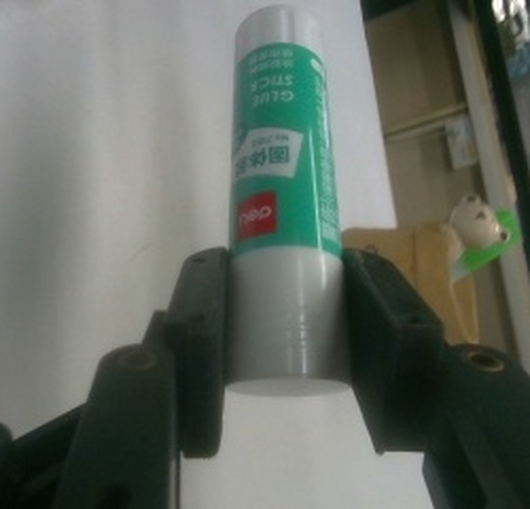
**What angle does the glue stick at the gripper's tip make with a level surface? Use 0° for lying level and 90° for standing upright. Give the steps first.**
Ends: lower 288,395; upper 279,6
Axis, upper to lower (right, down, forward): x=0.00, y=0.92, z=-0.38
Up: x=0.86, y=-0.19, z=-0.48
Result: 1°

